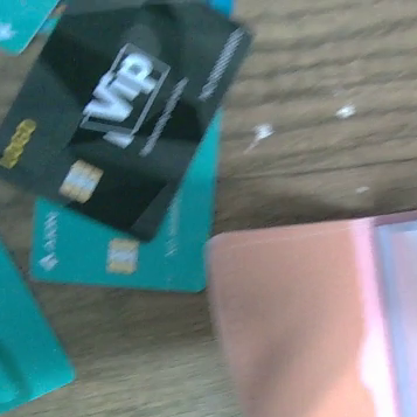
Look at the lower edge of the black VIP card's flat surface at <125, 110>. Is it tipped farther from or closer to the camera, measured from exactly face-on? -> Closer to the camera.
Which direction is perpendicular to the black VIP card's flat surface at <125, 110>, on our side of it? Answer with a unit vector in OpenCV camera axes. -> (-0.05, -0.10, -0.99)
